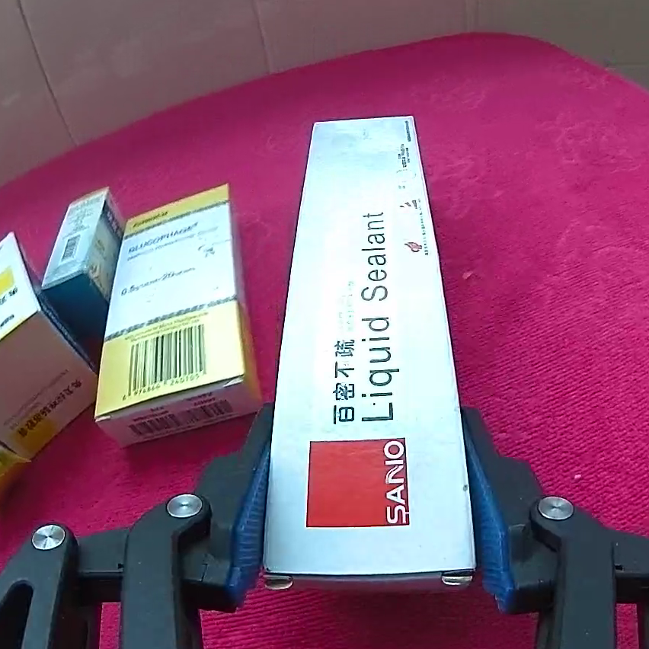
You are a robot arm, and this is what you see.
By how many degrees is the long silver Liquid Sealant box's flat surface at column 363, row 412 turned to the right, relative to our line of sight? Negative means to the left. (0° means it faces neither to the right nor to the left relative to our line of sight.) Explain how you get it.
Normal (right, down, forward): [-0.16, -0.63, -0.76]
Result: -6
